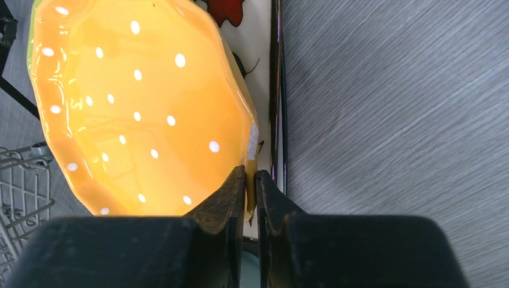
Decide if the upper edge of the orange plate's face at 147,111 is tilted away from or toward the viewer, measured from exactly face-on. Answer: toward
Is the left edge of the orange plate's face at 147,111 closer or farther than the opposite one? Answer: farther
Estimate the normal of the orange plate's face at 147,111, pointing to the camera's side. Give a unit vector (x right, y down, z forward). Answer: (-0.43, 0.29, -0.86)
